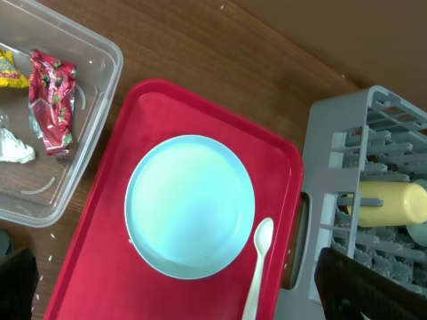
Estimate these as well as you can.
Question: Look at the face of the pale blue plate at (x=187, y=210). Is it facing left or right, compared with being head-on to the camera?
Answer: Right.

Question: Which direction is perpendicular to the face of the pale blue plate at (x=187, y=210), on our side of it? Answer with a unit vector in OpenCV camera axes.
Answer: [0.47, -0.10, -0.88]

